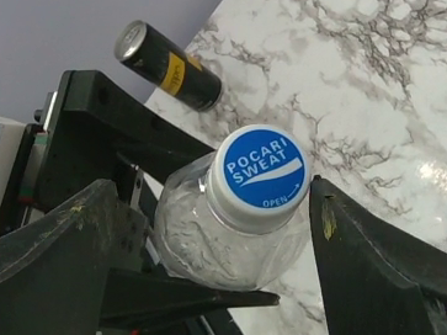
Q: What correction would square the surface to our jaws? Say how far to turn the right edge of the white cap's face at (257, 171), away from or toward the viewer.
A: Turn it toward the viewer by 5 deg.
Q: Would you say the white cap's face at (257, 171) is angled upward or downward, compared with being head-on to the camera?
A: Up.
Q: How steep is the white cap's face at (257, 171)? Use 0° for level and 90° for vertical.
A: 45 deg.
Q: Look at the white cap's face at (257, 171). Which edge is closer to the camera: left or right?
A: Left.
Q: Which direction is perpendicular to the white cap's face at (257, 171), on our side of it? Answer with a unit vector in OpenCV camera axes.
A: x=0.07, y=-0.28, z=-0.96
